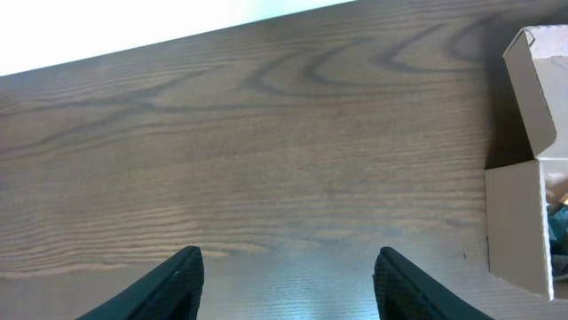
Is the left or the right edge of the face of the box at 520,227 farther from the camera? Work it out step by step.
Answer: Normal (right, down, forward): x=-0.98, y=-0.02, z=0.17
Result: Left.
